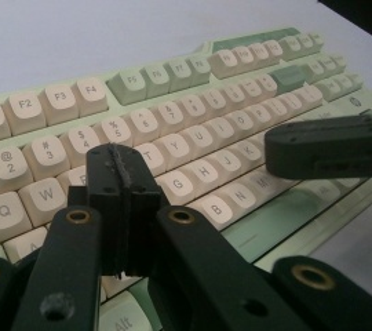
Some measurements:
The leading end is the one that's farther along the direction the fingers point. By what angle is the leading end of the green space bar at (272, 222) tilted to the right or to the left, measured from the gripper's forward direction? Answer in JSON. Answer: {"direction": "right", "degrees": 58}
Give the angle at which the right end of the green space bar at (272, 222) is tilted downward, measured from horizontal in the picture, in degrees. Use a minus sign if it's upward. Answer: -34
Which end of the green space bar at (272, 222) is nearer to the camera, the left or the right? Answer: The left end
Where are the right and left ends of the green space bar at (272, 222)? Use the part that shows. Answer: (314, 195) and (234, 248)
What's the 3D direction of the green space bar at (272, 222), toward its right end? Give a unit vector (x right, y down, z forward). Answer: x=0.64, y=-0.27, z=0.72
